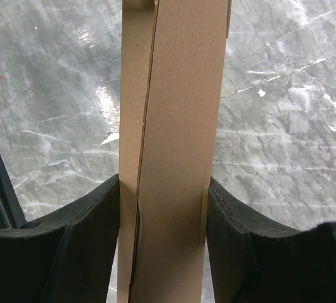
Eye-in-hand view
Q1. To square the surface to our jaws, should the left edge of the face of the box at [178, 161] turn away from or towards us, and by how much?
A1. Turn it away from us by 18 degrees.

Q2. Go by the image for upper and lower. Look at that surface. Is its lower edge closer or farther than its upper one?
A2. Farther.

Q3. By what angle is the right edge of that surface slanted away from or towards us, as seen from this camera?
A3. Away by 19 degrees.

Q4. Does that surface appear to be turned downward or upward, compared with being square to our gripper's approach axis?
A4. Up.

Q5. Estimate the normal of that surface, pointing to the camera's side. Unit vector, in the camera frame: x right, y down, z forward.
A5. x=0.28, y=0.15, z=-0.95

